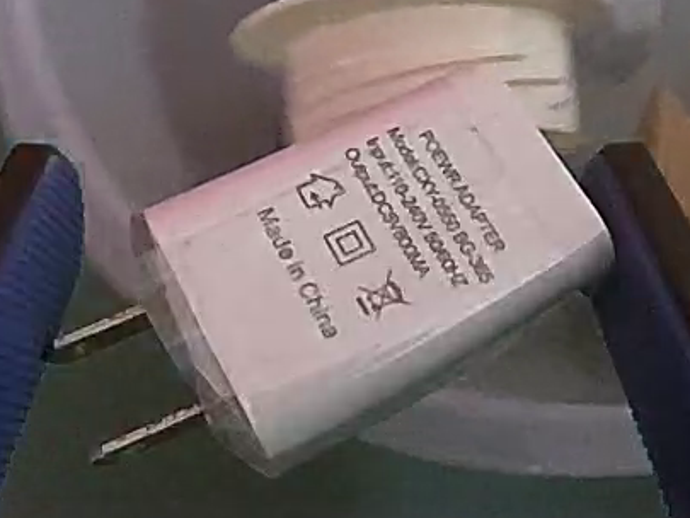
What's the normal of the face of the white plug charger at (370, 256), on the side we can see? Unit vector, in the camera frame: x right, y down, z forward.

(-0.02, -0.30, -0.95)

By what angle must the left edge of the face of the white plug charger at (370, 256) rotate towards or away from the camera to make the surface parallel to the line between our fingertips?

Turn it towards the camera by 2 degrees.

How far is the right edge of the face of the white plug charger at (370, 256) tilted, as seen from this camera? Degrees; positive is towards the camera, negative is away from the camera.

0

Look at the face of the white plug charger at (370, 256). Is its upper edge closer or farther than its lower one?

Farther.

